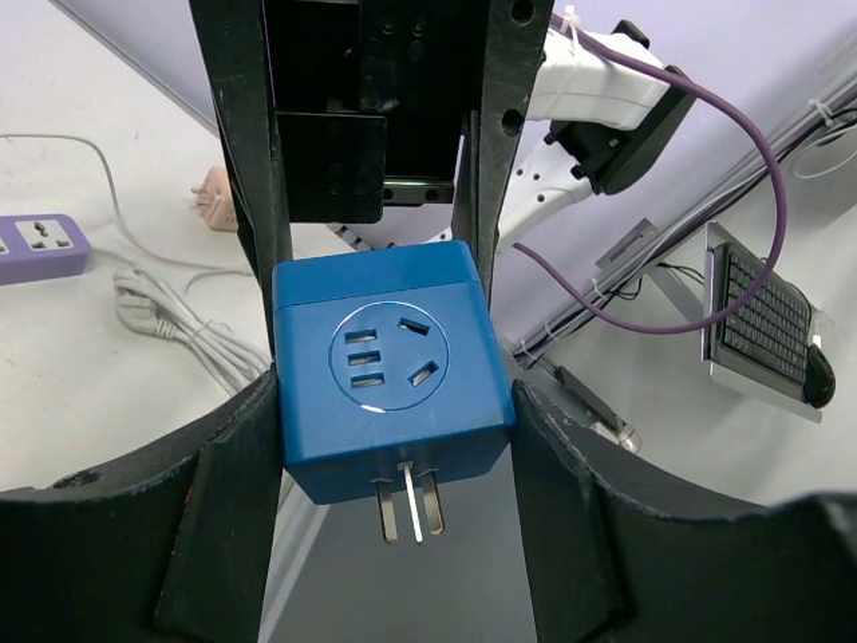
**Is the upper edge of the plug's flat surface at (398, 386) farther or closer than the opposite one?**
farther

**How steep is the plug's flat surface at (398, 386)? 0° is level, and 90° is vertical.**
39 deg

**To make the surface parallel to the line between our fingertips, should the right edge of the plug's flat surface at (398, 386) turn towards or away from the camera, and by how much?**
turn it towards the camera by 2 deg

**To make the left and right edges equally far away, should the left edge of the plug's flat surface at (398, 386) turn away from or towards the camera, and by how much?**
0 deg

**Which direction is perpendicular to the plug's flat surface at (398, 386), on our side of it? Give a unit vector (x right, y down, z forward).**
(0.04, -0.49, -0.87)

